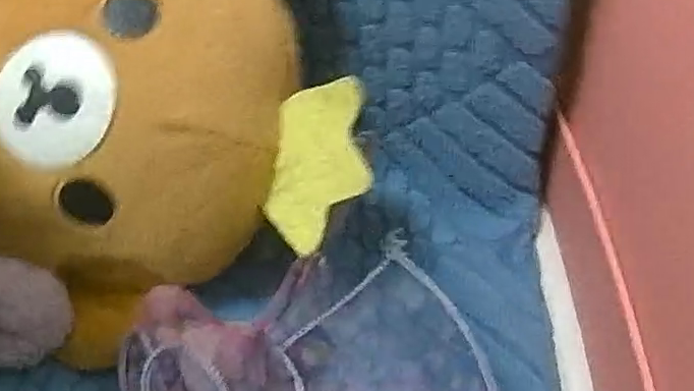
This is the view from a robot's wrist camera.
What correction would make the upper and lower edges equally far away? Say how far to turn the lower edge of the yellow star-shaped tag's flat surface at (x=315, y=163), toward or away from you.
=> Turn it away from me by 7 deg
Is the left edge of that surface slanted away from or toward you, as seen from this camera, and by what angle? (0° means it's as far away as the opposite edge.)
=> Away from me by 16 deg
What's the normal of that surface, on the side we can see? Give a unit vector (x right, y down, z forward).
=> (-0.24, -0.08, -0.97)
